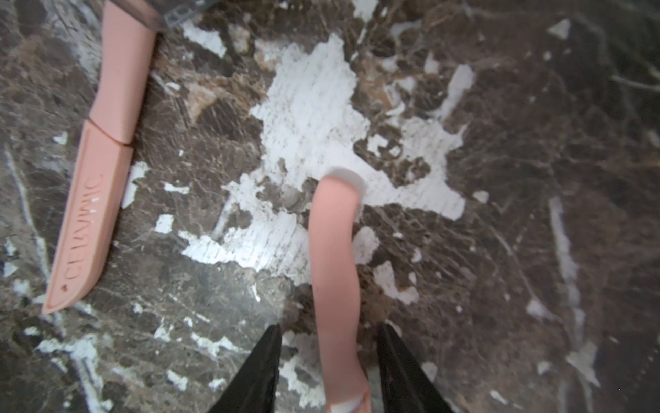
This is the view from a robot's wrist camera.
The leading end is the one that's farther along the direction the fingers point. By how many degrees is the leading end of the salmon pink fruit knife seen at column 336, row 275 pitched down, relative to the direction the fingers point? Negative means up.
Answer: -68
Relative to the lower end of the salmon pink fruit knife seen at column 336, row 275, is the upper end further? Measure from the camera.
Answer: No.
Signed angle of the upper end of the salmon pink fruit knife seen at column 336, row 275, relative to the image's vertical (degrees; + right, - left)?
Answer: -1
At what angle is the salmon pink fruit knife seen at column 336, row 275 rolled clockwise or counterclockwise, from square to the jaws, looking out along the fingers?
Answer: Counterclockwise by 2 degrees.
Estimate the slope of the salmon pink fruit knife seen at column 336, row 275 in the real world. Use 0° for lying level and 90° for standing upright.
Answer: 1 degree.
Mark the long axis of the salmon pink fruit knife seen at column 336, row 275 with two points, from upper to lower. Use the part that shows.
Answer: column 334, row 168 and column 339, row 412
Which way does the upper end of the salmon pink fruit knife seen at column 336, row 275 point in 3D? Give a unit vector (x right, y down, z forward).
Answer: (-0.03, -1.00, -0.08)
